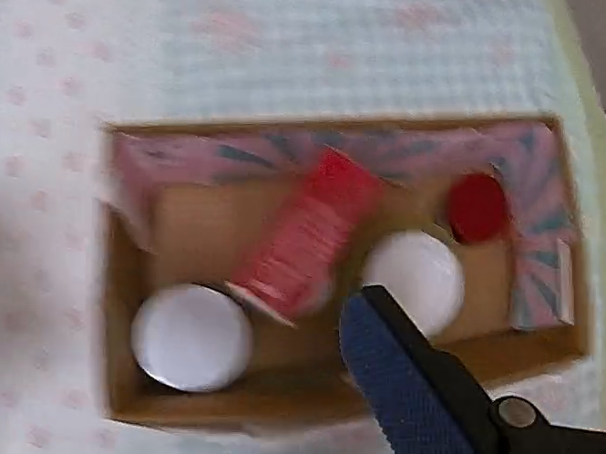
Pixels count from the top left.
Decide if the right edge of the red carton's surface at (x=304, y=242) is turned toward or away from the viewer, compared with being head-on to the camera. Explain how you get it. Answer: Normal (right, down, forward): x=0.20, y=-0.19, z=-0.96
Result: away
